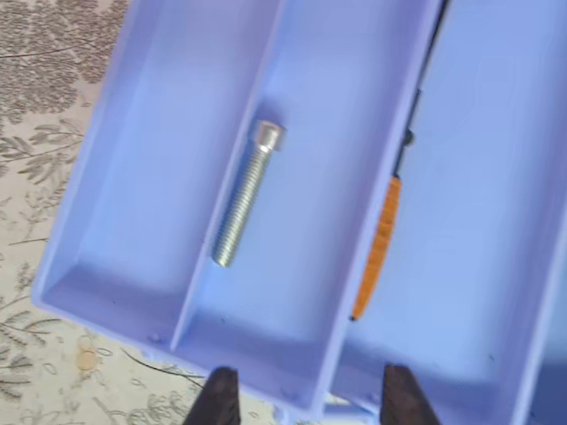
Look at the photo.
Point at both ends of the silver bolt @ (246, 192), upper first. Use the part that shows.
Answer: (272, 122) and (218, 265)
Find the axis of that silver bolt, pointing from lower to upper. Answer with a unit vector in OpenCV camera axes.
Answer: [0.37, -0.91, -0.17]
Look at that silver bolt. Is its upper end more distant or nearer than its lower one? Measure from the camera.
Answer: Nearer.
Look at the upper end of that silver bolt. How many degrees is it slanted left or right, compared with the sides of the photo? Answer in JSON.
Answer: {"direction": "right", "degrees": 21}
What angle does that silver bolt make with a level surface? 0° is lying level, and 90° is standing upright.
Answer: 4 degrees.
